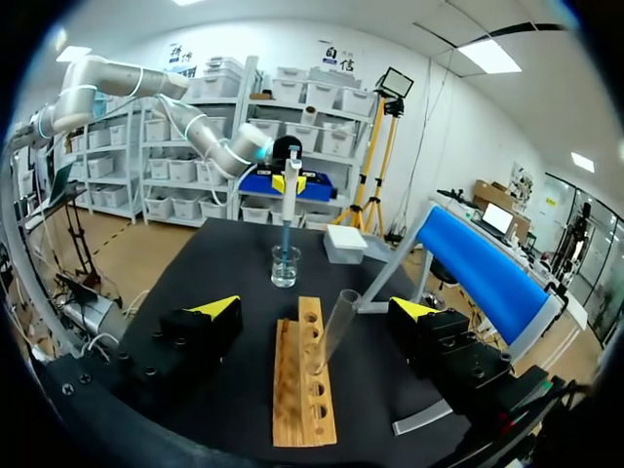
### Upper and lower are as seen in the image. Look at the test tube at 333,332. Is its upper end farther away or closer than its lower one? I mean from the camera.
closer

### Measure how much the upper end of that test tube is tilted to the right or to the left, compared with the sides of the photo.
right by 29 degrees

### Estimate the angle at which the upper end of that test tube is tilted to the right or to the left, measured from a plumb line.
right by 4 degrees

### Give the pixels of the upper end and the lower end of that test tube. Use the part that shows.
354,291 and 309,373

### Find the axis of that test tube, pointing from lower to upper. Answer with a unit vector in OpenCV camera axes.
(0.25, -0.88, -0.40)

